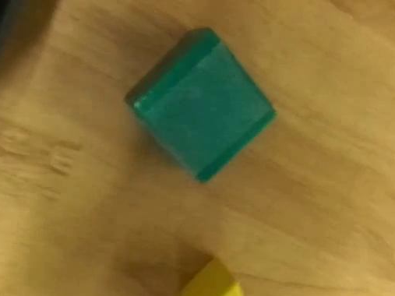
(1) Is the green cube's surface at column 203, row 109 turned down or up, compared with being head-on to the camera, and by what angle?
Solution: Down by 7 degrees
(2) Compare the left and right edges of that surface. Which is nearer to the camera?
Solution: The left edge
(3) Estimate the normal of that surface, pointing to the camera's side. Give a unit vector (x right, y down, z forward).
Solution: x=0.23, y=0.17, z=-0.96
